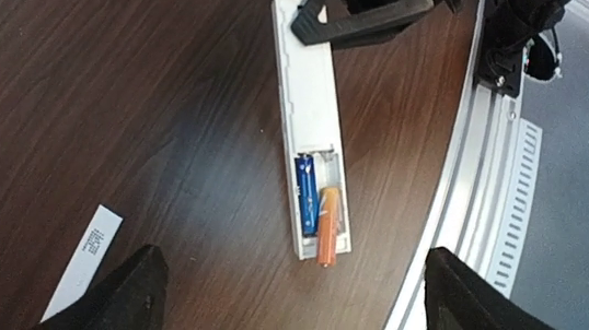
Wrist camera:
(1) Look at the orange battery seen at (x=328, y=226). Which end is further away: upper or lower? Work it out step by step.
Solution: Ends: upper (x=331, y=187); lower (x=325, y=266)
Axis, lower to upper (right, down, forward): [0.10, -0.95, 0.30]
Result: upper
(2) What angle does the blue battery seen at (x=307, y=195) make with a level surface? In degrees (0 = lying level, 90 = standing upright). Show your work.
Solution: Ends: lower (x=311, y=235); upper (x=304, y=155)
Axis, upper to lower (right, down, forward): [0.09, 1.00, 0.03]
Up: [0.09, -0.27, -0.96]
Result: 17°
